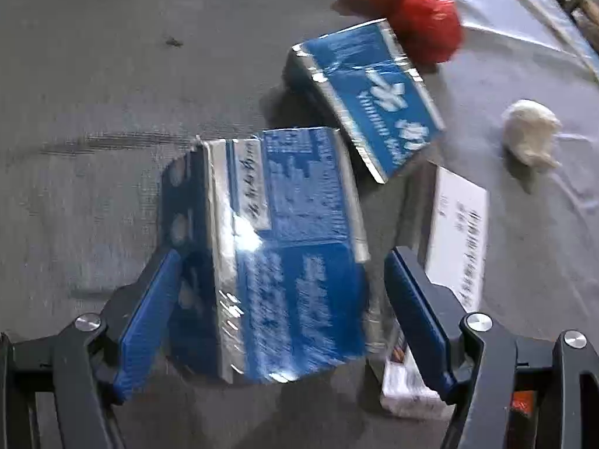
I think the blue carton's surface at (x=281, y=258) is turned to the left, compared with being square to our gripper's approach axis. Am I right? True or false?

False.

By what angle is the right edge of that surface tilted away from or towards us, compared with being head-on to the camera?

Away from us by 18°.

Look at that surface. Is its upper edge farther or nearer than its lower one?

Farther.

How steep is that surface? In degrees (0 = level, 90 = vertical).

5°.

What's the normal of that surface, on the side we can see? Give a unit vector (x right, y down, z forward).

(0.35, -0.25, -0.90)

